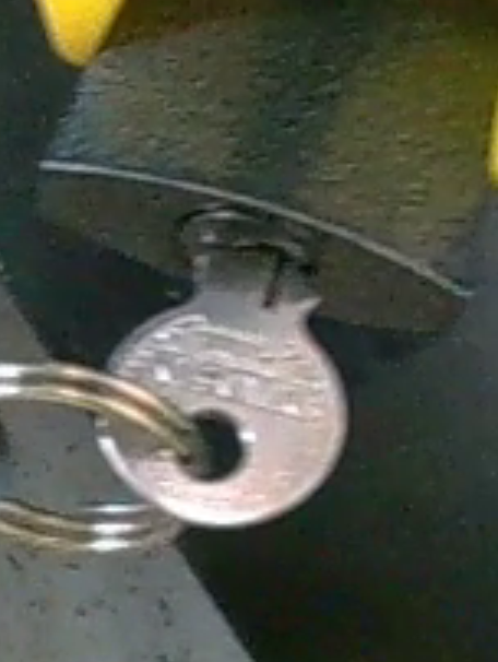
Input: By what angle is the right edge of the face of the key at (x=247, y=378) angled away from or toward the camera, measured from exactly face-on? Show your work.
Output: Normal (right, down, forward): x=-0.04, y=-0.06, z=-1.00
Result: toward by 3°
